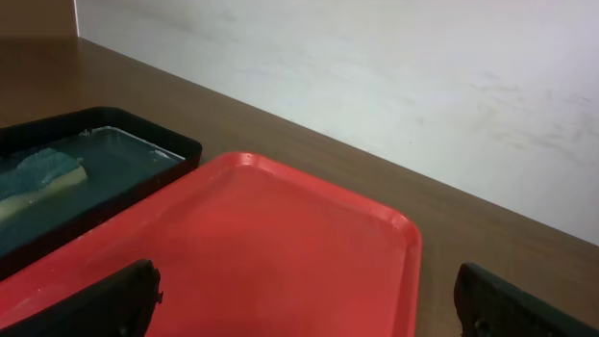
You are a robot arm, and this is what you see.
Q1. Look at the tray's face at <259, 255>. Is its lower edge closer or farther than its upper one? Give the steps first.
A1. Normal (right, down, forward): (0.22, -0.85, -0.48)
Result: closer

